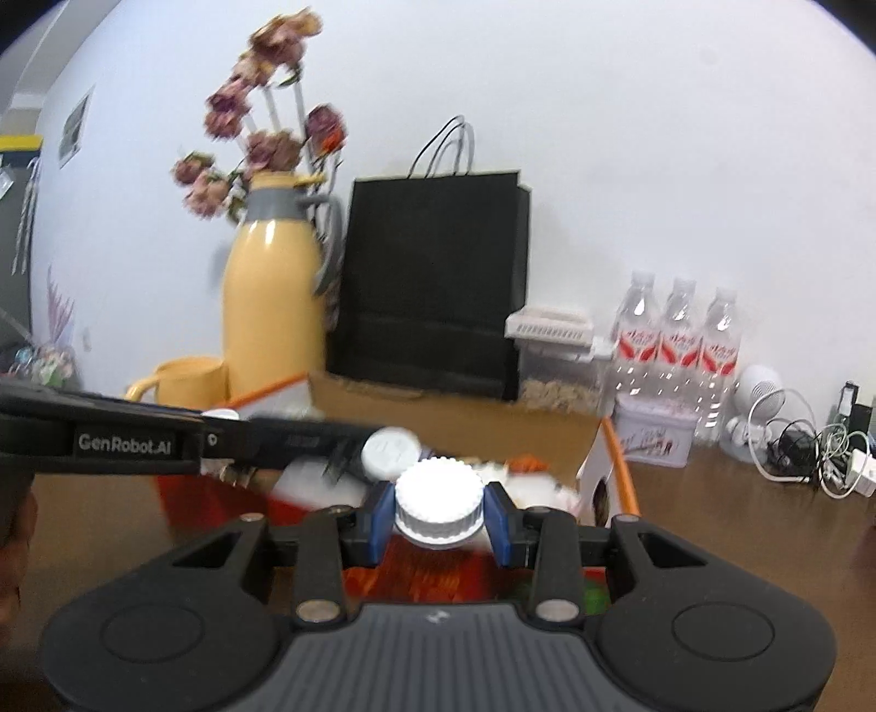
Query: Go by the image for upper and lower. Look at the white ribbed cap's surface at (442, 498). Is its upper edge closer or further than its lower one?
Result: Further
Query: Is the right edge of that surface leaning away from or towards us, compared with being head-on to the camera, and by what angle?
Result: 0 deg
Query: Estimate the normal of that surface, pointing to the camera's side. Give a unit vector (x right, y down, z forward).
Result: (-0.01, -0.85, -0.53)
